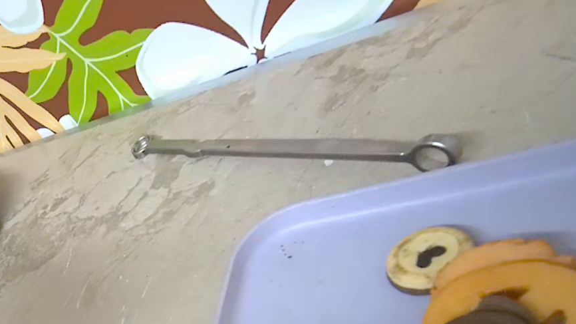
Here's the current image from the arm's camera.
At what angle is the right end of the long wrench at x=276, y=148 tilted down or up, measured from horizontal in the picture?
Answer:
down by 1 deg
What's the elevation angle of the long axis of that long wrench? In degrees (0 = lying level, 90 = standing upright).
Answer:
0 deg
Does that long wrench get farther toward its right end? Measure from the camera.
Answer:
no
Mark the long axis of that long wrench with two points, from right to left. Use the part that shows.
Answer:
x=461, y=151 and x=131, y=146
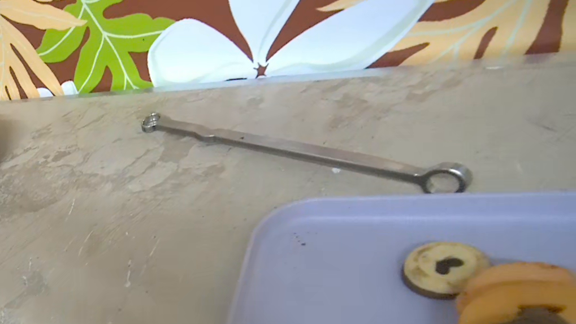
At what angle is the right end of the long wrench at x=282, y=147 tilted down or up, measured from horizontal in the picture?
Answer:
down by 11 deg
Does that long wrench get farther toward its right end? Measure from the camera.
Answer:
no
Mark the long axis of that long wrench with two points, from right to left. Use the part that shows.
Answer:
x=469, y=184 and x=142, y=120
